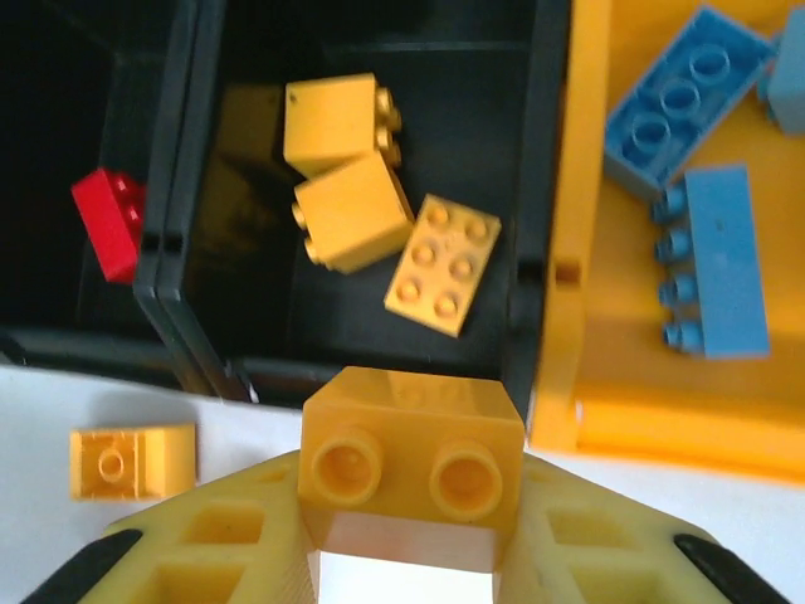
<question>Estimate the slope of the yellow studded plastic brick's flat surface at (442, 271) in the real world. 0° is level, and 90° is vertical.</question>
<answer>2°</answer>
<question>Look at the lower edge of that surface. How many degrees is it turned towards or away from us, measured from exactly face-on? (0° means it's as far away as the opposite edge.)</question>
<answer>6° towards</answer>
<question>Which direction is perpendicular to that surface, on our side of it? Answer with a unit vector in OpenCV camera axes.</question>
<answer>[-0.22, -0.04, -0.98]</answer>
